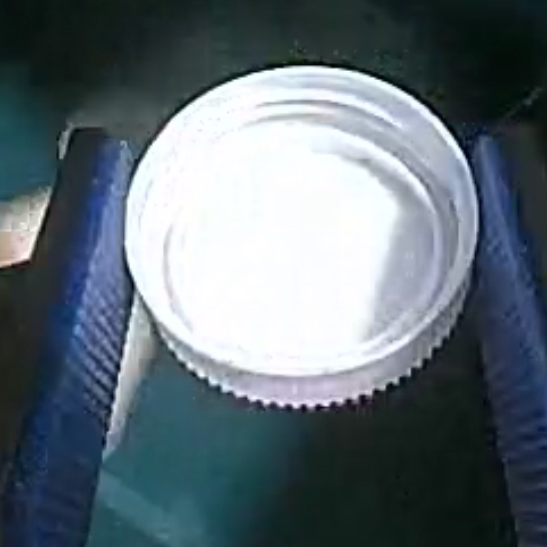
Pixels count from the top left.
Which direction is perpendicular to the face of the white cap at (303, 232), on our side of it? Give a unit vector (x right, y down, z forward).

[-0.04, -0.32, -0.95]

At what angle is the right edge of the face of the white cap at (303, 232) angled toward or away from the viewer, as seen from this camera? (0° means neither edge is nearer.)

1 degree toward the viewer

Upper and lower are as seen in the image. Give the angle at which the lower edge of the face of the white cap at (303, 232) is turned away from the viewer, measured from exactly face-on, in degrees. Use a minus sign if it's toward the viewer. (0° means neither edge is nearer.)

-21

